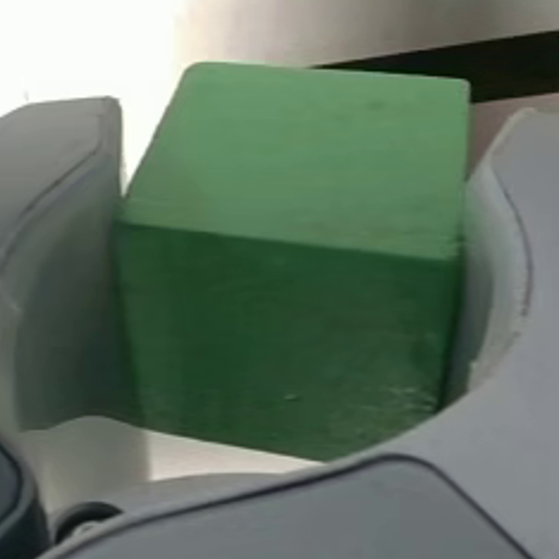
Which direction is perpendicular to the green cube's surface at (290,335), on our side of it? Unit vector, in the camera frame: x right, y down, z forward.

[-0.13, 0.57, -0.81]

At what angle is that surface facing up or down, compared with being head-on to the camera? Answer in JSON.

{"direction": "down", "degrees": 39}

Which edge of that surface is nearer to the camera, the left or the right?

the right edge

